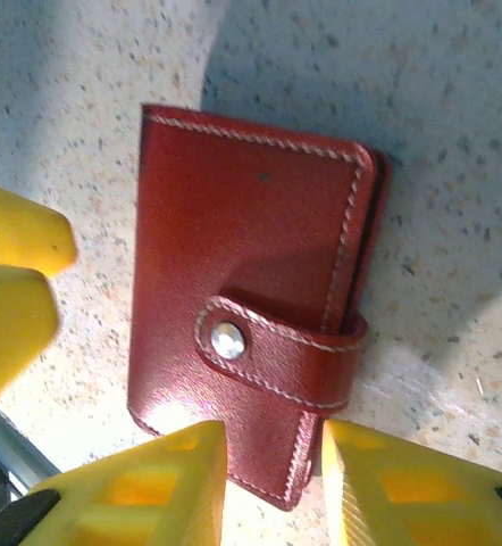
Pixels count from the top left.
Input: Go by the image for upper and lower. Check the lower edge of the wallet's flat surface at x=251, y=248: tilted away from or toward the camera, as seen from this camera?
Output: away from the camera
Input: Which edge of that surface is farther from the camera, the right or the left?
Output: the left edge
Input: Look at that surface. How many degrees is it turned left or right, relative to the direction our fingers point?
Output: 31 degrees left
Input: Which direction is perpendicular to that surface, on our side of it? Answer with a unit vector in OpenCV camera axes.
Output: (-0.55, 0.24, -0.80)
